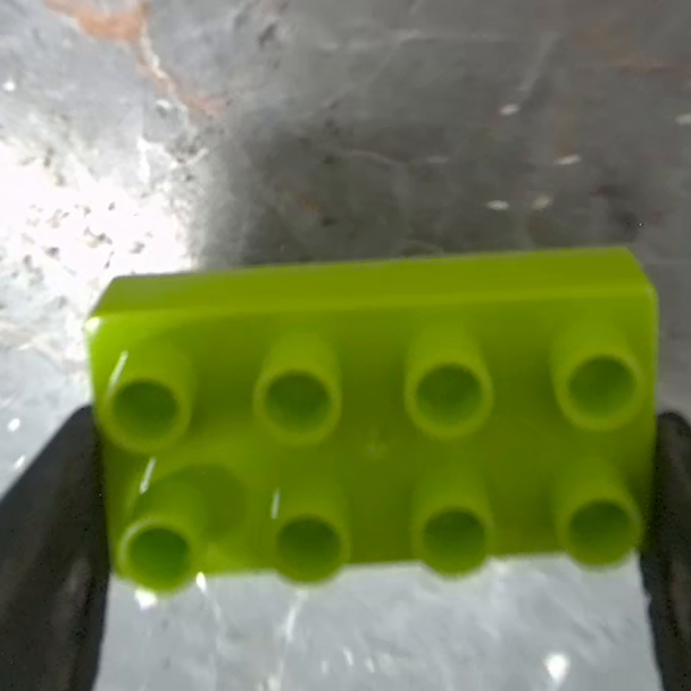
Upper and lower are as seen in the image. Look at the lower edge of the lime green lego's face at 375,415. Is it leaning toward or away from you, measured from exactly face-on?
away from me

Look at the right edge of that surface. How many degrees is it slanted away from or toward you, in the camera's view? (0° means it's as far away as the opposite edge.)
2 deg toward me

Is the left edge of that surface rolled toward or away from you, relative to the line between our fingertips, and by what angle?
2 deg away from me

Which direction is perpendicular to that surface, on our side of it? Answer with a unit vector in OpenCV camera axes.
(-0.07, 0.43, -0.90)

